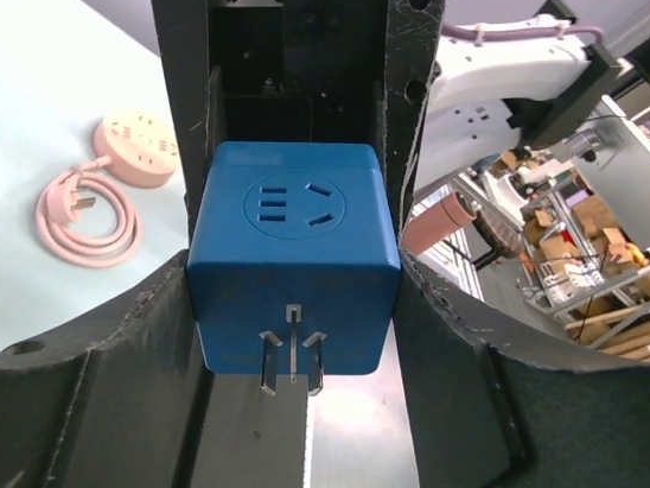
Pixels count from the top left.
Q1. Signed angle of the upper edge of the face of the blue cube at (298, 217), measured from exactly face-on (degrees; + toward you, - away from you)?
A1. -47

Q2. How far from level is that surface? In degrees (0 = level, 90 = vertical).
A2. 40°

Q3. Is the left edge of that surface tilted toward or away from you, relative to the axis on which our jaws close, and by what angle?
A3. 0°

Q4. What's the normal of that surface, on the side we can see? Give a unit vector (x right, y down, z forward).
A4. x=0.04, y=-0.70, z=-0.72

